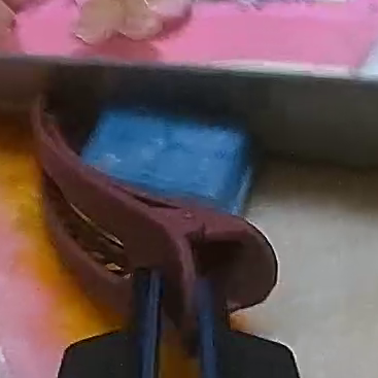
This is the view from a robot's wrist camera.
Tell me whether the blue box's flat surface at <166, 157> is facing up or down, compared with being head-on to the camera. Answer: Up
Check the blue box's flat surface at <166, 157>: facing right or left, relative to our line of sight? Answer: Left
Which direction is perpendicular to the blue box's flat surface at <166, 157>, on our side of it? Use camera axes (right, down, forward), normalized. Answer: [-0.18, -0.56, -0.81]
